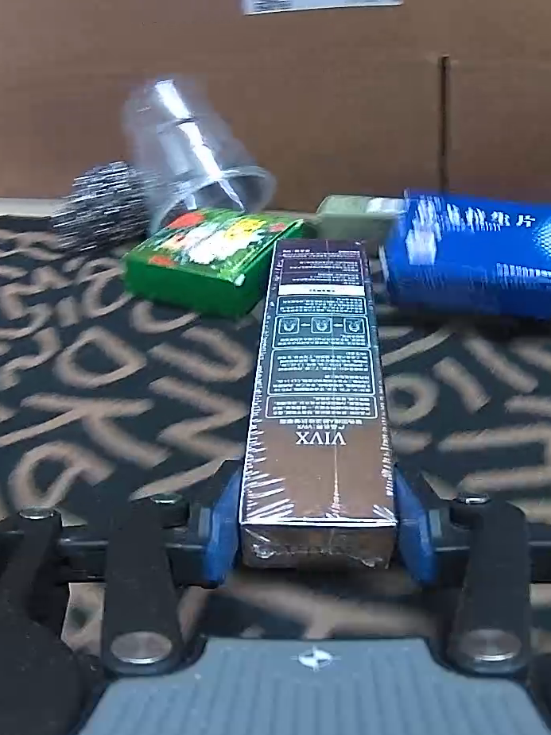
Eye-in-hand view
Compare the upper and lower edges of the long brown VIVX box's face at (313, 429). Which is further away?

upper

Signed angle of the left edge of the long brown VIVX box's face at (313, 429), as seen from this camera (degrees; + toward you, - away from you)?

-5

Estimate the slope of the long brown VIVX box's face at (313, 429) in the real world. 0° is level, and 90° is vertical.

1 deg

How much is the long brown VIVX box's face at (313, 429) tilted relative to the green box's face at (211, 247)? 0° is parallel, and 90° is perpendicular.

3 deg

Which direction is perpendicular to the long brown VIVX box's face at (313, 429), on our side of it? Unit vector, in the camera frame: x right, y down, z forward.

(-0.10, -0.74, -0.66)

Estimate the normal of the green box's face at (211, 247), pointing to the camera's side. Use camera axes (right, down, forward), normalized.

(-0.08, -0.71, -0.70)

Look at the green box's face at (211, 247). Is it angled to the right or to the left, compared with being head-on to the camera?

left

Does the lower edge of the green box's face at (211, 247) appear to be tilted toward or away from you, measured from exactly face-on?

toward

